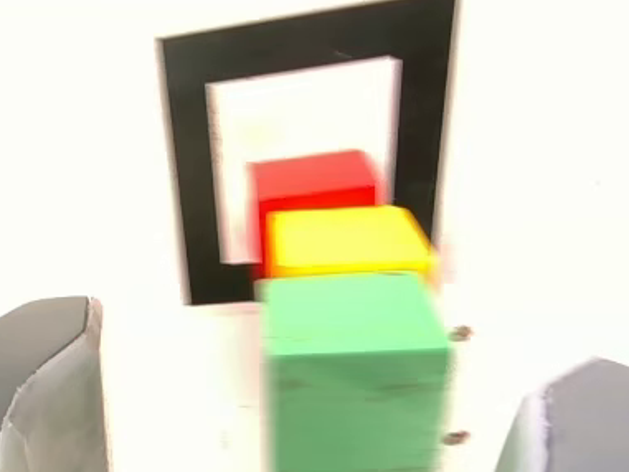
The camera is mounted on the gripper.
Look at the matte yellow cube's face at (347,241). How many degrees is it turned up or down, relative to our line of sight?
64° up
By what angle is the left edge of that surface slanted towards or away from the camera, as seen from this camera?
1° away
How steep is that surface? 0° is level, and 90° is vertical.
87°
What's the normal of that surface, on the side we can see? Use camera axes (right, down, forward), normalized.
(-0.03, -0.90, -0.43)
